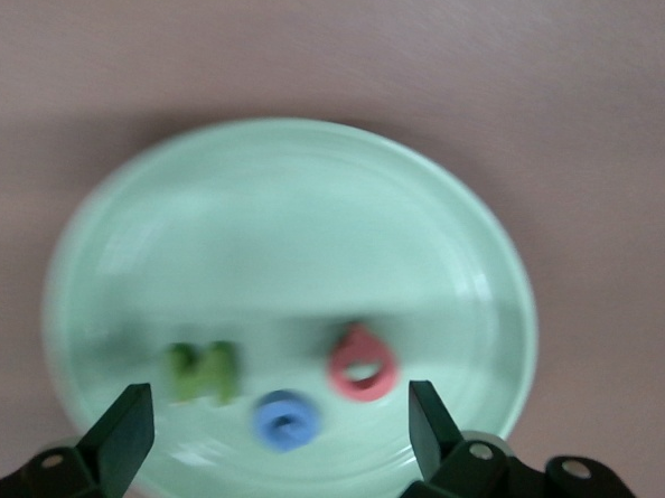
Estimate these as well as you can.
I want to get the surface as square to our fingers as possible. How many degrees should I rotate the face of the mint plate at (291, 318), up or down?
turn it 11 deg up

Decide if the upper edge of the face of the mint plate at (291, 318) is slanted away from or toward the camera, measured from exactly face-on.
toward

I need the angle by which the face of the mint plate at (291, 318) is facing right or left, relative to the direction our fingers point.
4 deg left

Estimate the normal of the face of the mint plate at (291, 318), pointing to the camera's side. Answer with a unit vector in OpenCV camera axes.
(-0.01, 0.34, -0.94)

